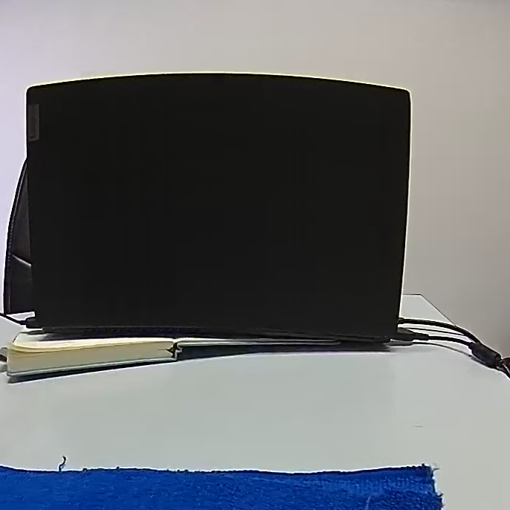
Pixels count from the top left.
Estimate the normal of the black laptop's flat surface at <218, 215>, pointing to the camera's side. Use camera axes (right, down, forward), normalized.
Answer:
(0.04, 0.12, -0.99)
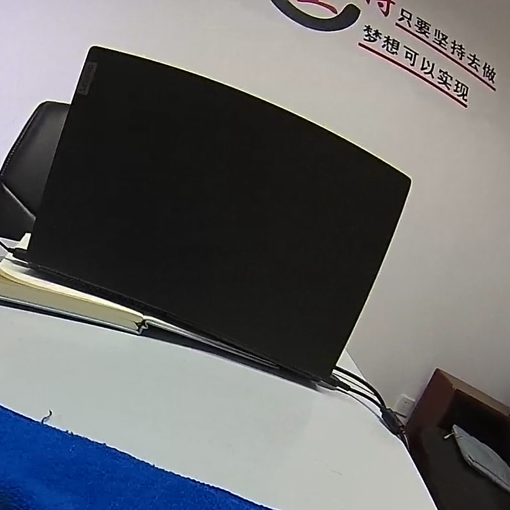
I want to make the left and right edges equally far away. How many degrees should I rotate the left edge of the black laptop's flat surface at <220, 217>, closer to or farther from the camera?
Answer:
turn it 5° farther from the camera
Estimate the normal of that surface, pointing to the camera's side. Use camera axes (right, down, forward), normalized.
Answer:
(0.15, 0.14, -0.98)
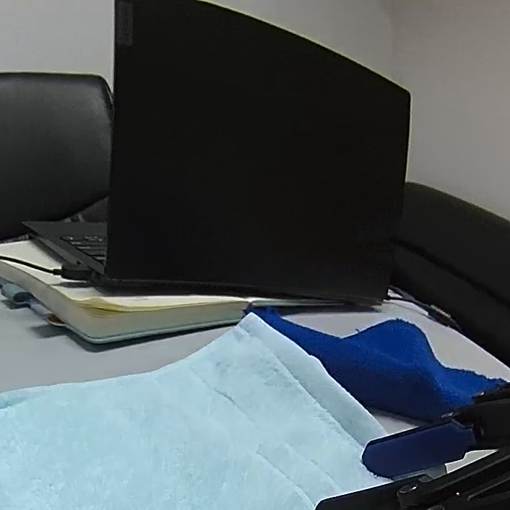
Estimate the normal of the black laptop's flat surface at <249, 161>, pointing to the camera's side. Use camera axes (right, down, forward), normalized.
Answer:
(0.61, 0.23, -0.75)
